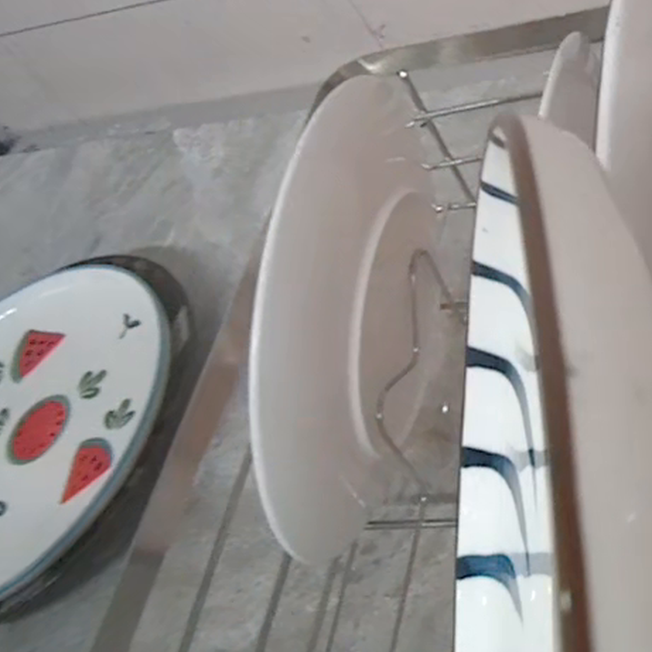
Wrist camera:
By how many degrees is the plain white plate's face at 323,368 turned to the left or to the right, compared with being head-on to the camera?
49 deg right
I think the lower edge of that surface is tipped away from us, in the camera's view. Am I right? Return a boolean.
true
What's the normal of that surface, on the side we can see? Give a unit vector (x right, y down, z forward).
[0.75, 0.08, -0.65]
